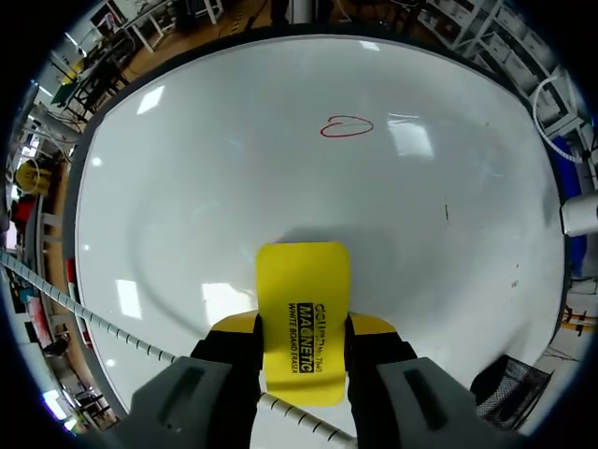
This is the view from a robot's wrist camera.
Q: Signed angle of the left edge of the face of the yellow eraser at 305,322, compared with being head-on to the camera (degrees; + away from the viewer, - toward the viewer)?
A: -3
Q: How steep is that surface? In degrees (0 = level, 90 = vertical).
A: 4 degrees
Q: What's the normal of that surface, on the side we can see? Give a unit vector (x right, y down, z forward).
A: x=0.01, y=-0.16, z=-0.99
